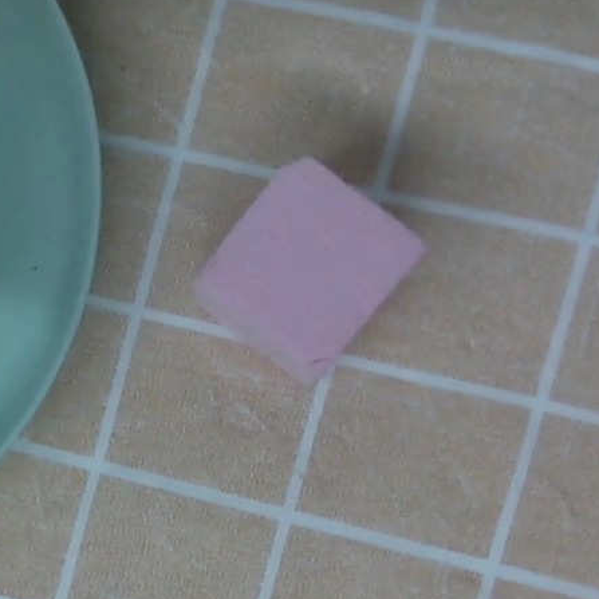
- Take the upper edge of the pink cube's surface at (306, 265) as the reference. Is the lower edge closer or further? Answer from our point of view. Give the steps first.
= Normal (right, down, forward): (0.05, -0.14, -0.99)
Result: Closer
